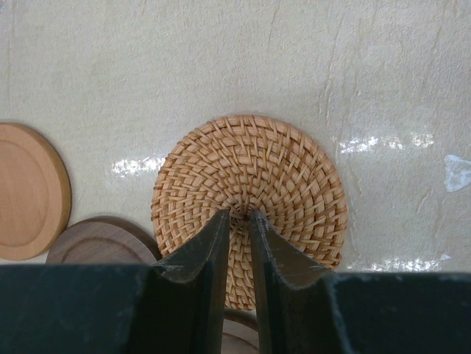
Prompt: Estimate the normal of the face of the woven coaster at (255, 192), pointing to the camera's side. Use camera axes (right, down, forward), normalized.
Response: x=-0.22, y=0.11, z=-0.97

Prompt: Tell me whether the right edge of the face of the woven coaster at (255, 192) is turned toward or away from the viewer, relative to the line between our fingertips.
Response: Toward.

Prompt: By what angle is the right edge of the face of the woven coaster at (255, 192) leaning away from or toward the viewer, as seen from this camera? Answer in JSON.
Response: {"direction": "toward", "degrees": 9}

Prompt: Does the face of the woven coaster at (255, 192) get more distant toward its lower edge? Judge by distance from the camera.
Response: Yes.

